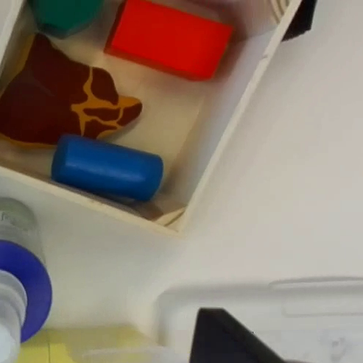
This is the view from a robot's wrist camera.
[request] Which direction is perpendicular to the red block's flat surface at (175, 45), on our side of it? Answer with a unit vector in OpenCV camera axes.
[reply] [0.17, 0.18, -0.97]
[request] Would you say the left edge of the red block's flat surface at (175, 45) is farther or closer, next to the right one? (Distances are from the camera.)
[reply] Closer.
